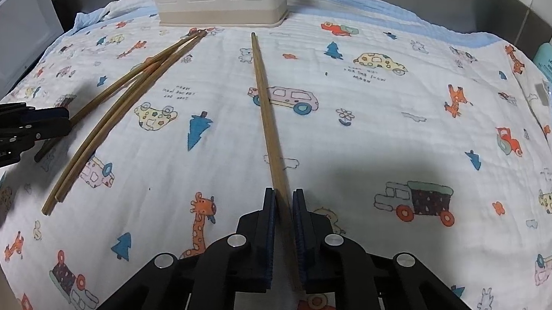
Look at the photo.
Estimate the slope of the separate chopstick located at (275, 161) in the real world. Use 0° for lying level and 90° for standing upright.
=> 1 degree.
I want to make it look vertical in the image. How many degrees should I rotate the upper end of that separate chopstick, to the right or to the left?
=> Turn it right by 10 degrees.
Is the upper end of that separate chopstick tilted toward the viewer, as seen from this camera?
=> No.
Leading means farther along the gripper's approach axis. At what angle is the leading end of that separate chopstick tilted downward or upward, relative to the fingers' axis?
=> Up by 38 degrees.
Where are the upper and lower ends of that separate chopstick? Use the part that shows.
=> (254, 32) and (298, 290)
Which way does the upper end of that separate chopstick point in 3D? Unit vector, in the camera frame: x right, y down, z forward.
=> x=-0.15, y=-0.83, z=0.54
